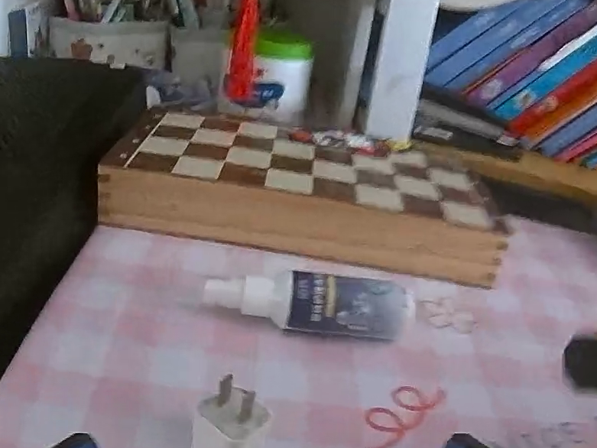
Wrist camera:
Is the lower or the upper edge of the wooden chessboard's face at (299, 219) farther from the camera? lower
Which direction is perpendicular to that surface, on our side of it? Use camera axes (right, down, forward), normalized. (-0.02, 0.35, -0.94)
